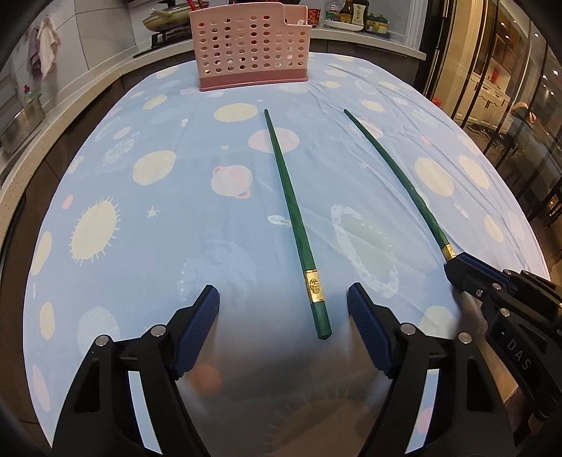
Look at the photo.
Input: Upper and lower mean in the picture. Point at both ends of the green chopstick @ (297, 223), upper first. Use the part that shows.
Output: (265, 109) and (326, 338)
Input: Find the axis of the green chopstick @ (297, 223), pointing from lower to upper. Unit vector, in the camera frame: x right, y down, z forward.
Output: [-0.18, -0.83, 0.54]
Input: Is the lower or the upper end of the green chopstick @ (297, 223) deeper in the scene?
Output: upper
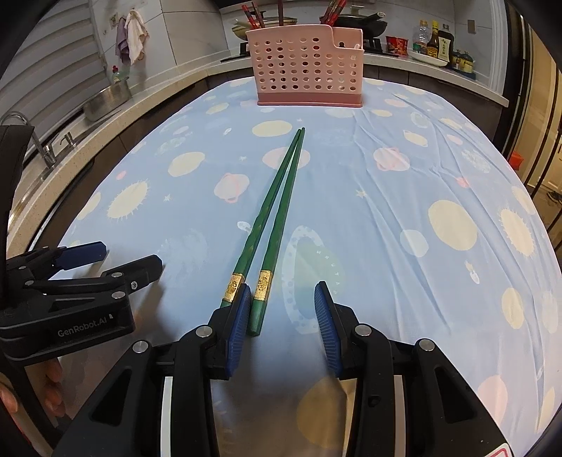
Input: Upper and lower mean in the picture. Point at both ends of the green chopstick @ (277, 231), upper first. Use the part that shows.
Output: (303, 127) and (252, 336)
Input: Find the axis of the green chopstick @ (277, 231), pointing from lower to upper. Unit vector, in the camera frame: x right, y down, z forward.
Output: [0.18, -0.76, 0.62]
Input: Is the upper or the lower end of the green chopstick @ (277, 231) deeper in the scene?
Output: upper
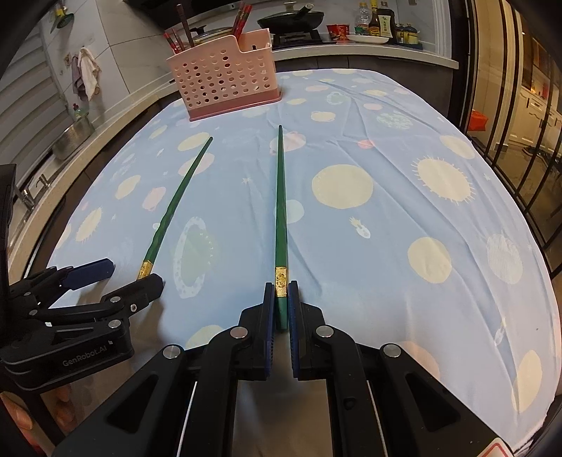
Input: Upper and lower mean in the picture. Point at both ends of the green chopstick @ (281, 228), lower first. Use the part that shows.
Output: (281, 330) and (280, 125)
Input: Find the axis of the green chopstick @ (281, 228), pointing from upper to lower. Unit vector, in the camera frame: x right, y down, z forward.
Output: [0.00, 0.77, -0.64]
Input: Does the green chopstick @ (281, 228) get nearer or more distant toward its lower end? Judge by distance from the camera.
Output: nearer
